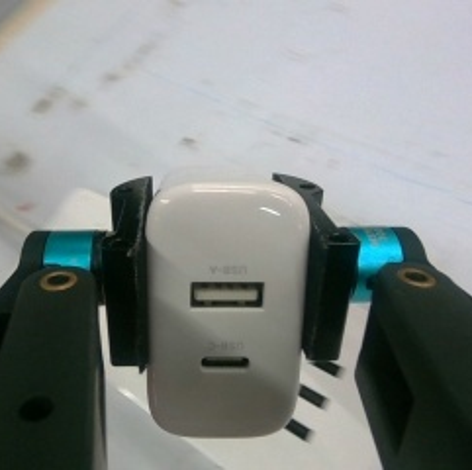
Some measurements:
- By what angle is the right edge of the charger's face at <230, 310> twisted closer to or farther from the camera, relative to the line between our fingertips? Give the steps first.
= Normal (right, down, forward): [0.10, 0.24, -0.97]
Line between the fingertips: [0.99, 0.01, 0.14]
Result: 2° closer to the camera
